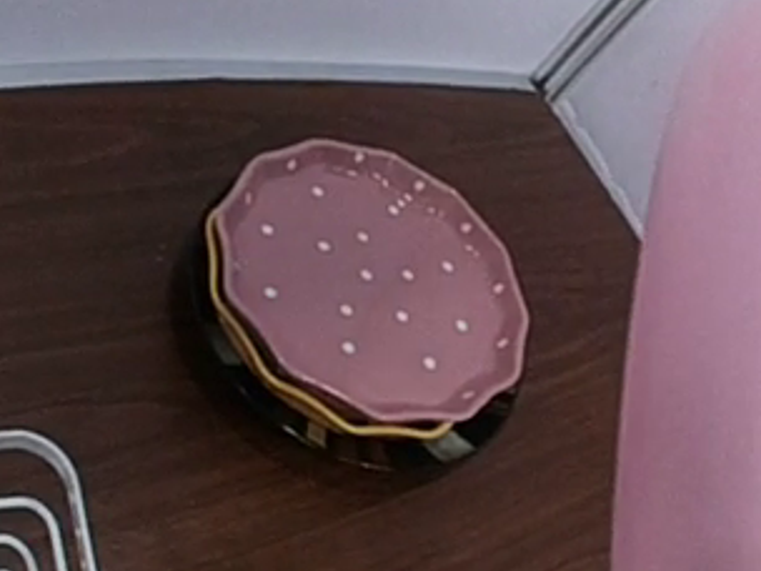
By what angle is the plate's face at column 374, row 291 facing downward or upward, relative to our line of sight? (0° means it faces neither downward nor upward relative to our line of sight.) Up by 37 degrees.
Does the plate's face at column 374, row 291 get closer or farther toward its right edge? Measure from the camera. Farther.
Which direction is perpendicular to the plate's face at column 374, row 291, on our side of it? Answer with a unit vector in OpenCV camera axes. x=0.42, y=-0.55, z=-0.72
